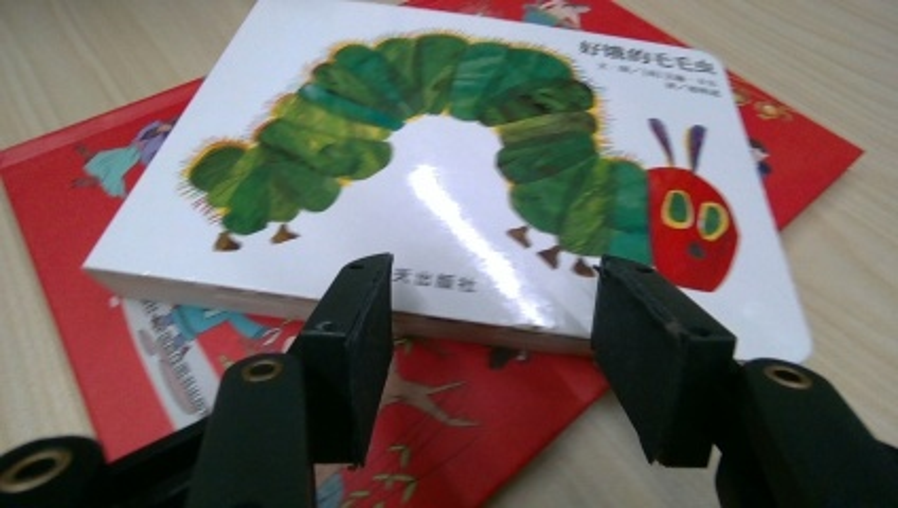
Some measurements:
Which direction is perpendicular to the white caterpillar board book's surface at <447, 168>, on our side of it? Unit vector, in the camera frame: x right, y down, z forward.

[0.07, -0.53, -0.85]

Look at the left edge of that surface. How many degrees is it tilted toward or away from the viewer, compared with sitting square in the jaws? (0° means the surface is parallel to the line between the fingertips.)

toward by 4 deg

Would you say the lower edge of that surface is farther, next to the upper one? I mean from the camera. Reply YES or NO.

NO

